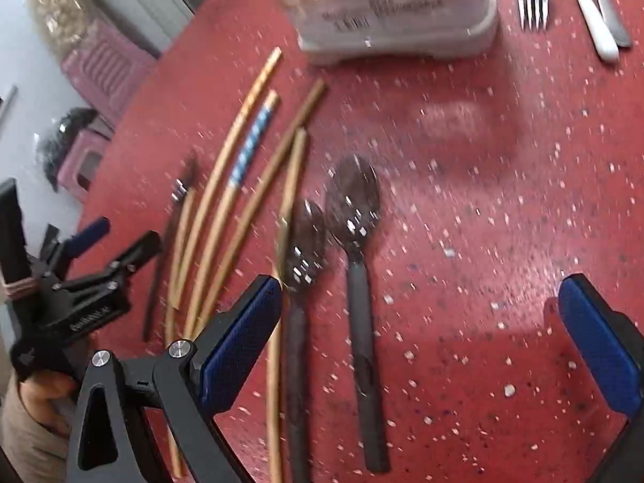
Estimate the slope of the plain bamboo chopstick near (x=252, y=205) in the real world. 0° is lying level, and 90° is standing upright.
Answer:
1°
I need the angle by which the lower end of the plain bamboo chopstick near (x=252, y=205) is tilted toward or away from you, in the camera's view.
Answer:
toward me by 2°
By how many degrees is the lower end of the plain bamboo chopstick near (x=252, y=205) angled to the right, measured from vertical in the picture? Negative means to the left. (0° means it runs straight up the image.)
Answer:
-26
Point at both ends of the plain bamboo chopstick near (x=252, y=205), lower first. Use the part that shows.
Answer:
(x=198, y=336) and (x=324, y=81)
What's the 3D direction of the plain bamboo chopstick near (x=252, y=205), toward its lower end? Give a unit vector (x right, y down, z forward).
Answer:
[-0.43, 0.90, -0.03]
